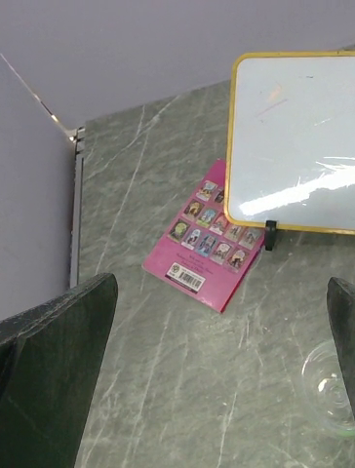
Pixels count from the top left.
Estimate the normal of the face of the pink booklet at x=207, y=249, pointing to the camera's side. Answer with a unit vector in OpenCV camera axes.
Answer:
[-0.30, -0.44, -0.84]
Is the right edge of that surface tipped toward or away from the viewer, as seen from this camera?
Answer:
Toward.
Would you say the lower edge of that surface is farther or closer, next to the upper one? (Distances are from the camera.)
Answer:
Closer.
